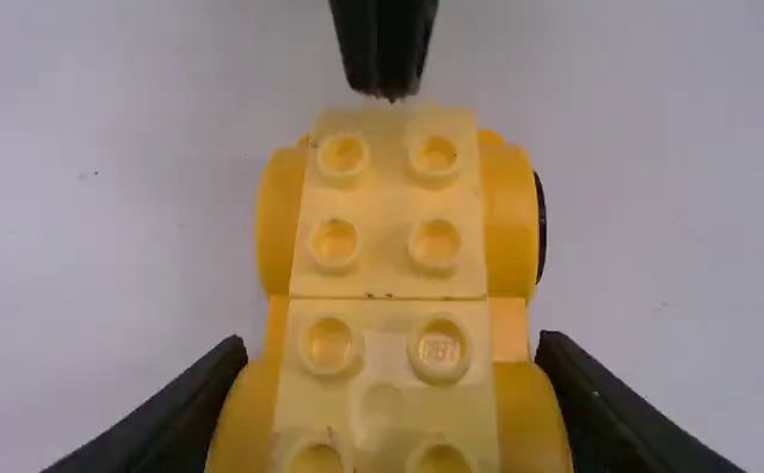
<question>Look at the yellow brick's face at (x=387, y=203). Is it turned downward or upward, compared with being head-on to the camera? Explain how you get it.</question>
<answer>Normal (right, down, forward): x=-0.06, y=-0.36, z=-0.93
Result: up</answer>
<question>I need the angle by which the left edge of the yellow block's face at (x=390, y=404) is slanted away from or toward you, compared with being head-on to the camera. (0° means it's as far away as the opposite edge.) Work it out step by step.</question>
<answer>Normal (right, down, forward): x=-0.06, y=-0.36, z=-0.93
Result: 2 degrees away</answer>
